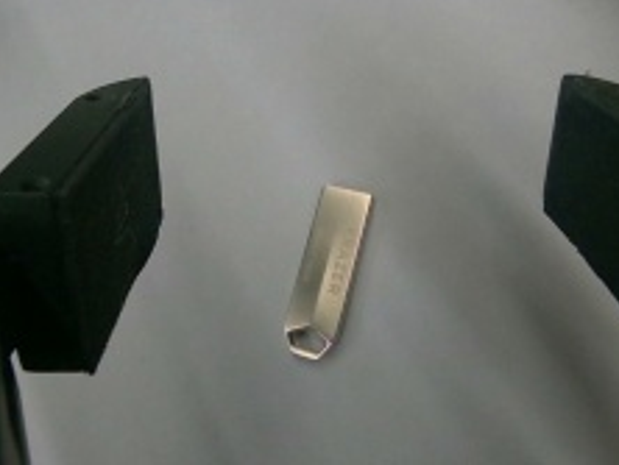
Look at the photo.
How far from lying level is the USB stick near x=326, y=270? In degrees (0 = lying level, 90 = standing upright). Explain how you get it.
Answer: Ends: lower x=303, y=358; upper x=349, y=187
Axis, upper to lower (right, down, forward): x=-0.27, y=0.96, z=-0.12
Up: x=-0.25, y=-0.19, z=-0.95
Result: 0°
